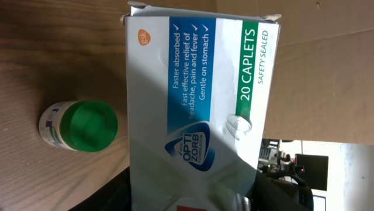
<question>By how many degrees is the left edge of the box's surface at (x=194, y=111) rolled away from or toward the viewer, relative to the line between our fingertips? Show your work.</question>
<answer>Normal (right, down, forward): x=-0.01, y=0.20, z=-0.98
Line between the fingertips: x=1.00, y=0.01, z=-0.01
Result: 0 degrees</answer>
